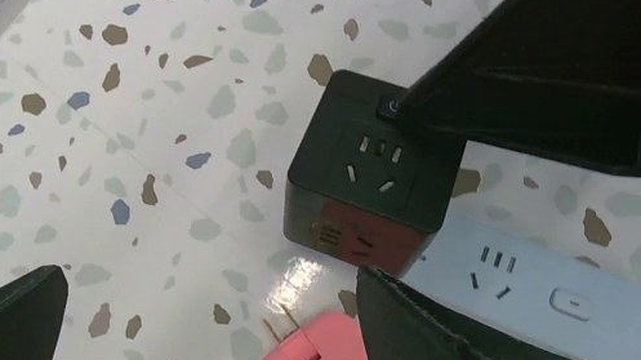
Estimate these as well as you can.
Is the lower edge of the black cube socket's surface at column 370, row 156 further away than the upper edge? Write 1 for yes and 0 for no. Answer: 0
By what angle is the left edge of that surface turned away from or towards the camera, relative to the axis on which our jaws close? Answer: 13 degrees away
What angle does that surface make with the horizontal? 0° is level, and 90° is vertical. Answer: 4 degrees
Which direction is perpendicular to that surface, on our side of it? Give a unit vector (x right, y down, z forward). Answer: [-0.05, -0.28, -0.96]
